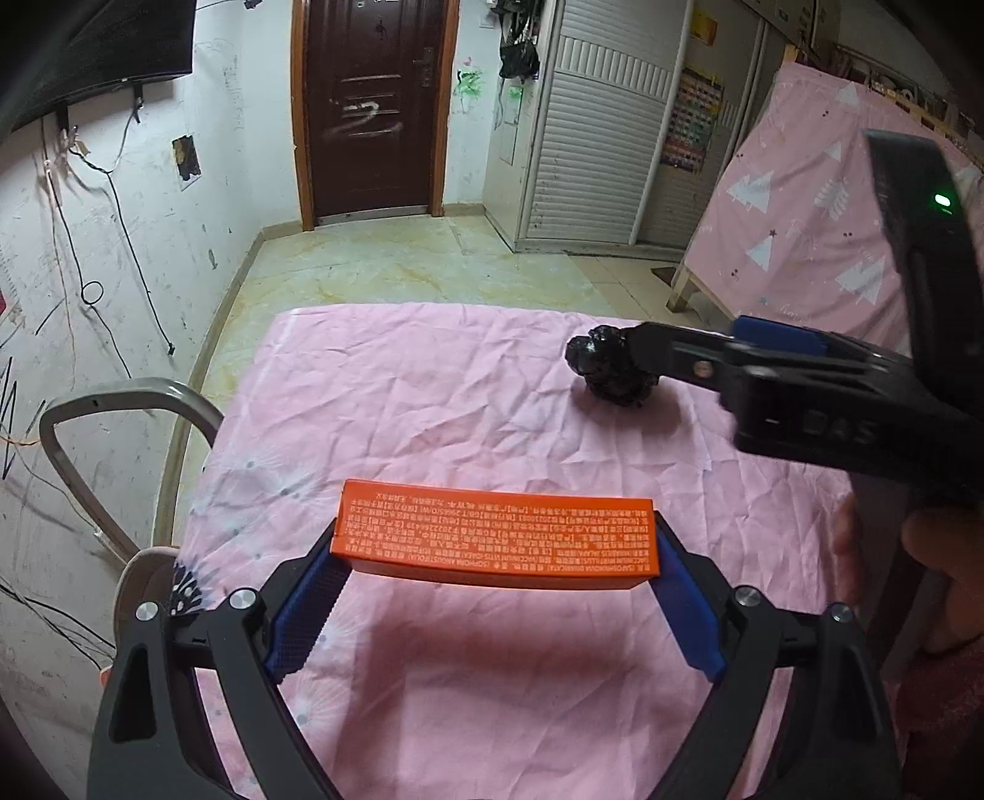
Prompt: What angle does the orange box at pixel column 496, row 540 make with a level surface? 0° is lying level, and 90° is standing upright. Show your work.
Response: Ends: right column 659, row 542; left column 333, row 523
Axis, left to right (right, down, forward): (1.00, 0.06, -0.02)
Up: (0.11, -0.67, -0.74)
Result: 5 deg

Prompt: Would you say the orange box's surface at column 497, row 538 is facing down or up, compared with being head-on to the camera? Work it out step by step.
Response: Normal (right, down, forward): (0.03, -0.59, -0.81)
Result: up

